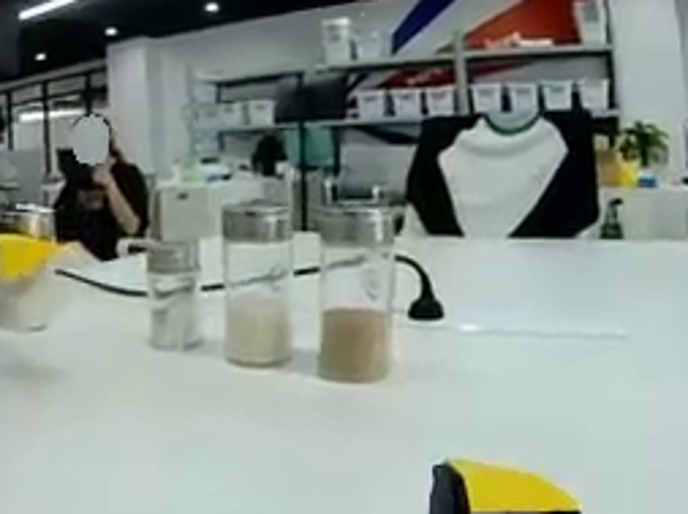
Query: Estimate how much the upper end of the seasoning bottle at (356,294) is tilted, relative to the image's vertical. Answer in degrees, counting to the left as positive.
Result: -2
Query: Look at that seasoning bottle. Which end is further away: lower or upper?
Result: lower
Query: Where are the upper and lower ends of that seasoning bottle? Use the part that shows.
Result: (357,205) and (351,382)
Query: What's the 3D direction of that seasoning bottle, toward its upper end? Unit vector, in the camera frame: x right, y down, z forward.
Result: (0.01, -0.99, -0.15)
